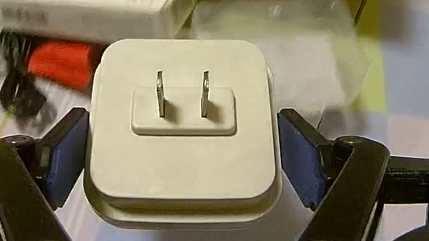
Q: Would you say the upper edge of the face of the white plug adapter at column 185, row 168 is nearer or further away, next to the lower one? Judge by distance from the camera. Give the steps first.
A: Normal (right, down, forward): [0.05, -0.42, -0.90]
Result: further away
